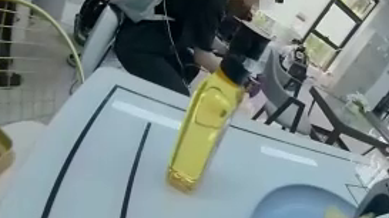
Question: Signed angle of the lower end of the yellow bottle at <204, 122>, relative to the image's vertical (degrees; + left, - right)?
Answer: 25

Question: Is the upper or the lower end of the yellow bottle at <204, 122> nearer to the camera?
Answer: Upper

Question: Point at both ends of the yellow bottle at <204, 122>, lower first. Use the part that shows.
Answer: <177, 189> and <237, 61>

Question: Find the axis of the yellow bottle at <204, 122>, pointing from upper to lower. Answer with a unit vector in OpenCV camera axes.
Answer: x=-0.36, y=0.80, z=0.47

